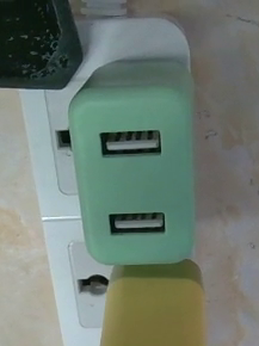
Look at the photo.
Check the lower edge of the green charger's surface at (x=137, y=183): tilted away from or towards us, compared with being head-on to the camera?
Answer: Away
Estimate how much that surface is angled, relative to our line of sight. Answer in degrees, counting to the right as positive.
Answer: -4
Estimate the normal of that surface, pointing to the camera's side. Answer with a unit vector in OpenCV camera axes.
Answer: (-0.08, 0.33, -0.94)
